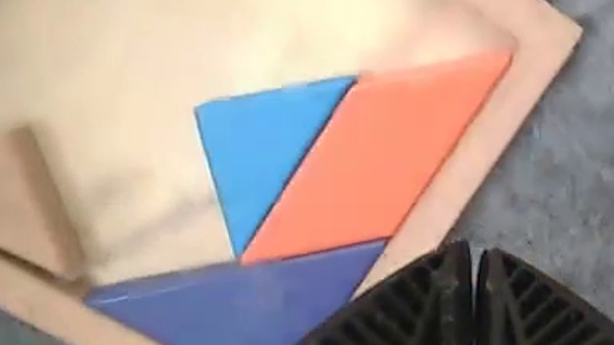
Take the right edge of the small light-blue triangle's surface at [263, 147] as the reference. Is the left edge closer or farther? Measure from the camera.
Farther.
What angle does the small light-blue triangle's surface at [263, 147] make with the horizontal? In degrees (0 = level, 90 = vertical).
4 deg.
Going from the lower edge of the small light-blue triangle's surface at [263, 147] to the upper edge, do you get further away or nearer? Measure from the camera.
Nearer.
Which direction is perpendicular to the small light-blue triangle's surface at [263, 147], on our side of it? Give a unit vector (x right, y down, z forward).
[-0.22, 0.18, -0.96]
